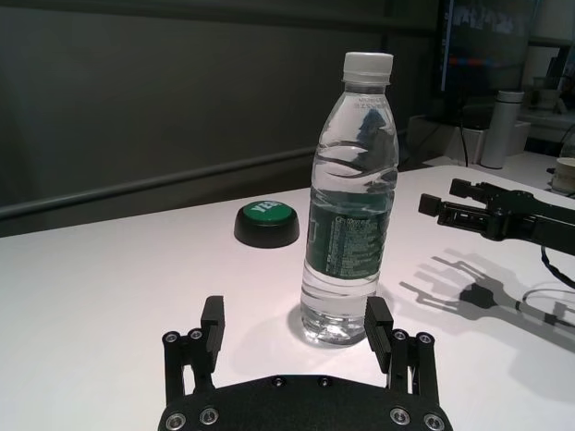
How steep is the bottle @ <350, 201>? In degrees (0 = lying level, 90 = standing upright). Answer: 84 deg
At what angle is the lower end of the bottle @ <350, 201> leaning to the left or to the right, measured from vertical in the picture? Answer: To the left by 7 deg
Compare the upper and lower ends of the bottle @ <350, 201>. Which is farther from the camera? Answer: The lower end
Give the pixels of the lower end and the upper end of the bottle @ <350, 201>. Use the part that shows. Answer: <332, 344> and <368, 53>
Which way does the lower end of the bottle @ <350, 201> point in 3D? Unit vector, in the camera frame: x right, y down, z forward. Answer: (-0.06, 0.94, 0.33)
